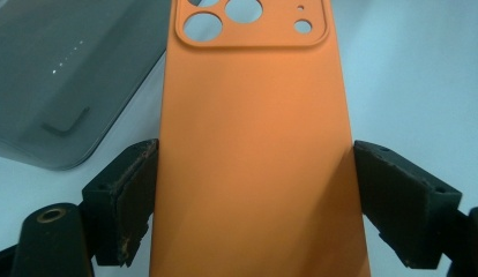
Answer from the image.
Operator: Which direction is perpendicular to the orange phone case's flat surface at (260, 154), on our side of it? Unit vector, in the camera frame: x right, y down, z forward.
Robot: (0.04, -0.26, -0.96)
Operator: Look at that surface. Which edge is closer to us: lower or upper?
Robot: the lower edge
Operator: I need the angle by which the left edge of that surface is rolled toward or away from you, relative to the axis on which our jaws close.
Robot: toward me by 1°
